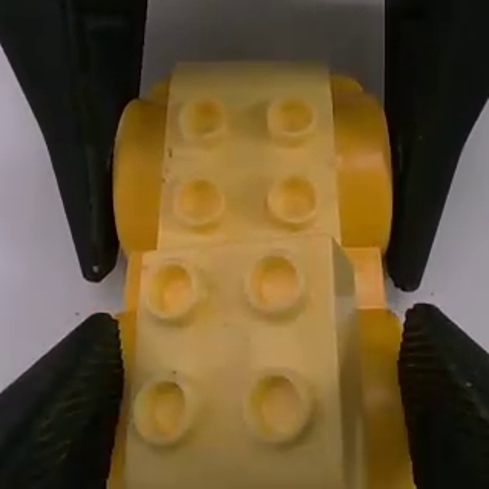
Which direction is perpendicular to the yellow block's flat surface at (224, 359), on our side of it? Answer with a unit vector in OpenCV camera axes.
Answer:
(-0.13, -0.27, -0.95)
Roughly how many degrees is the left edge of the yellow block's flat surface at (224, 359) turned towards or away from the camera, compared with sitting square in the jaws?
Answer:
Away by 6 degrees
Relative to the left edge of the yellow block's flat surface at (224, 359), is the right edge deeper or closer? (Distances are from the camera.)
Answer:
Closer
